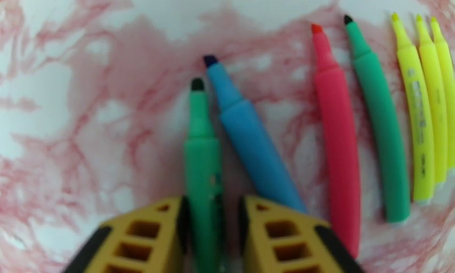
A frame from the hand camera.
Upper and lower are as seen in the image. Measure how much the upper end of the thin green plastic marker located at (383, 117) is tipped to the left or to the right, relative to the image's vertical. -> Left by 14°
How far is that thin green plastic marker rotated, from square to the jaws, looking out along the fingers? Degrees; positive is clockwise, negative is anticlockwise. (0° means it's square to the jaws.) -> -16
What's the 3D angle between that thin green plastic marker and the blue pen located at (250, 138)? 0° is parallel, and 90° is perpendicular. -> 14°
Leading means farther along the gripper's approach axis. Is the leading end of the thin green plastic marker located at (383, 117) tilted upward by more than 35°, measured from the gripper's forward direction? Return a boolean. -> True
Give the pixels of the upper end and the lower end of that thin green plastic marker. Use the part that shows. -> (346, 15) and (397, 222)
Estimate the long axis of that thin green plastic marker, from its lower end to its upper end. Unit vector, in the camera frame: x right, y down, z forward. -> (-0.23, -0.97, 0.07)
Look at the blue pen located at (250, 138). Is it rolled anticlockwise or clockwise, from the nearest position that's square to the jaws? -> Anticlockwise
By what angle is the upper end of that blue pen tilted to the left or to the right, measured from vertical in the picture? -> Left by 28°
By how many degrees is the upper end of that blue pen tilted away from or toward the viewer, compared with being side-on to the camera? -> Away by 2°
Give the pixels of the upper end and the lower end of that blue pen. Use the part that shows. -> (205, 55) and (292, 219)
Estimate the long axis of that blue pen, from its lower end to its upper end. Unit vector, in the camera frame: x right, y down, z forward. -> (-0.46, -0.89, 0.08)
